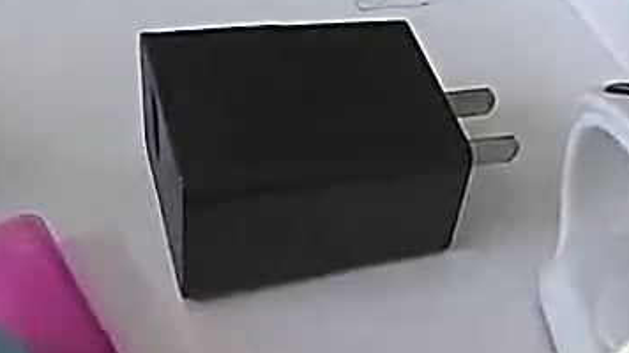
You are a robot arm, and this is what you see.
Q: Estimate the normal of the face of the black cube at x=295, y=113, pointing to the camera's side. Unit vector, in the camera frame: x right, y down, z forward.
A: [0.15, -0.65, -0.74]
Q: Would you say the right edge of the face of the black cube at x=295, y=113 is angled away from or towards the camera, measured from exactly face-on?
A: Away
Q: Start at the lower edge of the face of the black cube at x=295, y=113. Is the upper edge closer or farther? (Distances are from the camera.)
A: Farther
